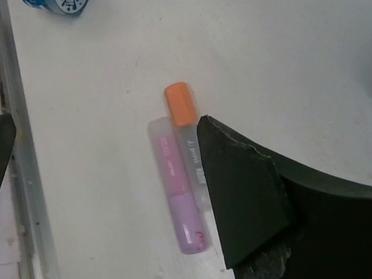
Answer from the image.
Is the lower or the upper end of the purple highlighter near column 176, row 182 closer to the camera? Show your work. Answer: Ends: lower column 197, row 253; upper column 157, row 119
Axis, upper to lower (right, down, forward): [0.29, 0.91, -0.31]
Result: The lower end.
